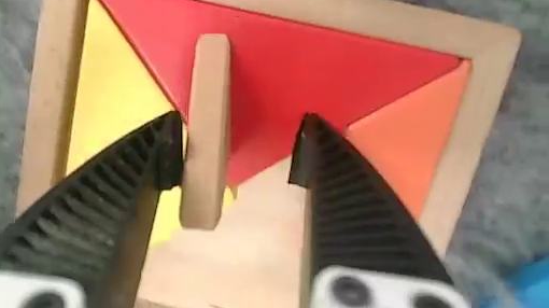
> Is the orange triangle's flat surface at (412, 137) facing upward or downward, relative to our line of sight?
Downward.
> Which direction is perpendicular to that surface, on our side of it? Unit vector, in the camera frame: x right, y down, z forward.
[0.01, 0.41, -0.91]
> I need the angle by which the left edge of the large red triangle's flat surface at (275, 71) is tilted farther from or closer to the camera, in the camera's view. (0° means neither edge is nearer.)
Closer to the camera by 1 degree.
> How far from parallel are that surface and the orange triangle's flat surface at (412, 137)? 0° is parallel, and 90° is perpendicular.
1 degree.
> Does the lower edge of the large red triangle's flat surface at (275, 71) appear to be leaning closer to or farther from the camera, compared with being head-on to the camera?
Farther from the camera.
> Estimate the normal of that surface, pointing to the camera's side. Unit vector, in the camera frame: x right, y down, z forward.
[0.01, 0.43, -0.90]
